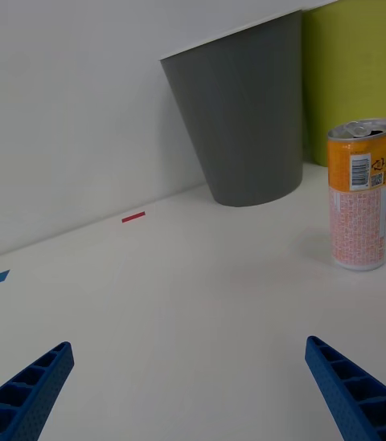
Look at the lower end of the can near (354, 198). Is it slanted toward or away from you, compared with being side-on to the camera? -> Away
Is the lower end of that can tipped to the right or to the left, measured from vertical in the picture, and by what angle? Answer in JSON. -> {"direction": "right", "degrees": 1}
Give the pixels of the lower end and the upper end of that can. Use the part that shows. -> (355, 270) and (352, 121)
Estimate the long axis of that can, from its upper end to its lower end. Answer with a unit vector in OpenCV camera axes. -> [0.28, 0.87, 0.41]
